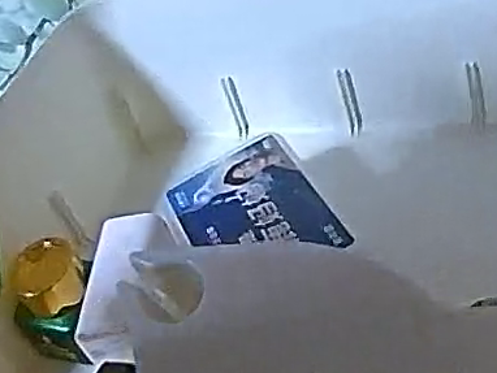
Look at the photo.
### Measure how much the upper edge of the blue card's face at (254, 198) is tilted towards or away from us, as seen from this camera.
46° away

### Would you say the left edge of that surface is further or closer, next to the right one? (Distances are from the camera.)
further

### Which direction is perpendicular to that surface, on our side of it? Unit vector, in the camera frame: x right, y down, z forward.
x=-0.32, y=-0.70, z=-0.64

